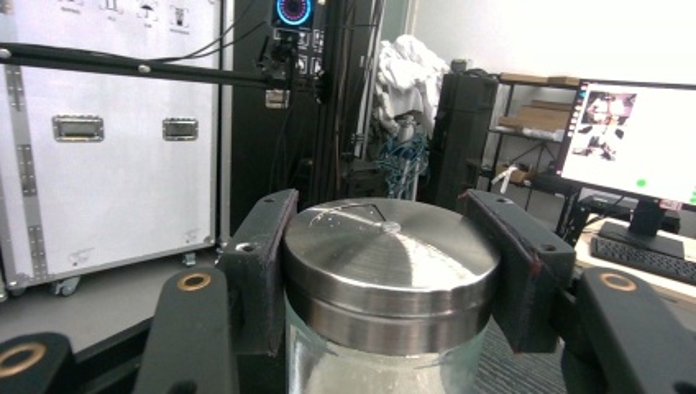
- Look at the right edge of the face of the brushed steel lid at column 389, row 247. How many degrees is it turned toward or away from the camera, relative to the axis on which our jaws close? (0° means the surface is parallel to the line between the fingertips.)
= 3° away from the camera
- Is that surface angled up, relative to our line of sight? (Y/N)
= Y
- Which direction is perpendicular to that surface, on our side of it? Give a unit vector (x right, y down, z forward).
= x=0.05, y=-0.93, z=-0.36
